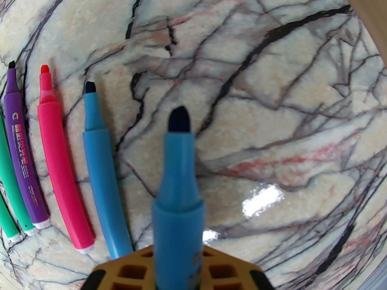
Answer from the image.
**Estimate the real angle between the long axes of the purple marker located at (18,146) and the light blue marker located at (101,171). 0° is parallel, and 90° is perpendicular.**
4 degrees

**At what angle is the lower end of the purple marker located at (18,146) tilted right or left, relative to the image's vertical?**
Right by 11 degrees

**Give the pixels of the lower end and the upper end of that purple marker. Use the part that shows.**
(44,227) and (11,61)

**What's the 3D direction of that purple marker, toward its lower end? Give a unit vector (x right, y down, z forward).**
[0.19, 0.97, 0.15]

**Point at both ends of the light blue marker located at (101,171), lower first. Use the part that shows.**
(123,257) and (90,81)

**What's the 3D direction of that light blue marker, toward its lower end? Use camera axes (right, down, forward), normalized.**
[0.12, 0.98, 0.13]

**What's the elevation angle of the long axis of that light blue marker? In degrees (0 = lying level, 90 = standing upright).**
1 degree

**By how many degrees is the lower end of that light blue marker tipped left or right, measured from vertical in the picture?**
Right by 11 degrees

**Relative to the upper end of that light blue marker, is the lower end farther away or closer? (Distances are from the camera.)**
Farther away

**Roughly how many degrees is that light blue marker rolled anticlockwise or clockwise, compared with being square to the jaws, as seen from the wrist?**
Anticlockwise by 7 degrees

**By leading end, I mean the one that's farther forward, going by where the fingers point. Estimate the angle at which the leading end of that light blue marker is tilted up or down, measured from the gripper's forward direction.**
Up by 66 degrees

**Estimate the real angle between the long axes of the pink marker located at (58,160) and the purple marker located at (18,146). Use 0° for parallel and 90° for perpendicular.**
1 degree

